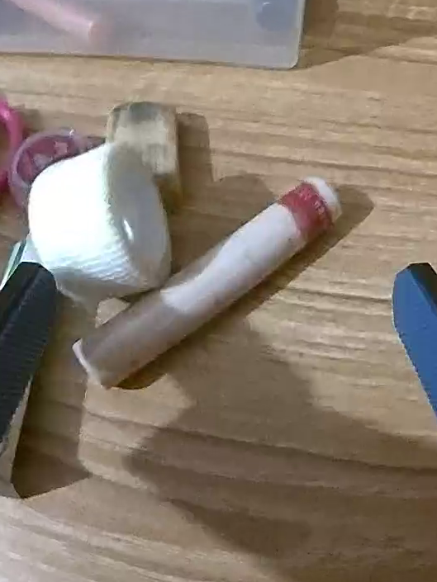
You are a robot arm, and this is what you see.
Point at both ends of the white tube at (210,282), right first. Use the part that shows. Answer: (331,188) and (86,370)
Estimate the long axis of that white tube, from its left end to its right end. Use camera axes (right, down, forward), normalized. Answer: x=0.78, y=-0.60, z=0.16
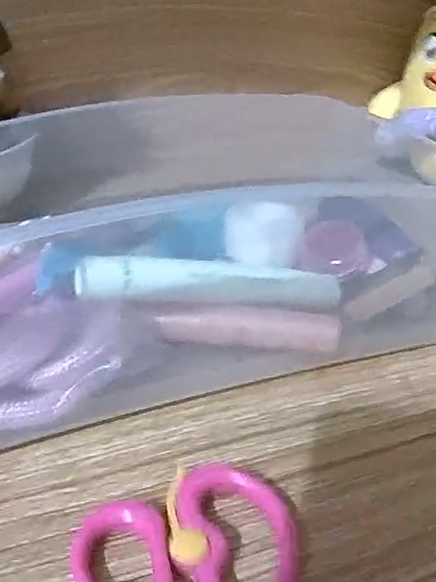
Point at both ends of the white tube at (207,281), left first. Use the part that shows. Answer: (73,278) and (341,294)
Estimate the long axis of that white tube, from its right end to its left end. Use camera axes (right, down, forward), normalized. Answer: x=-0.87, y=-0.05, z=-0.49
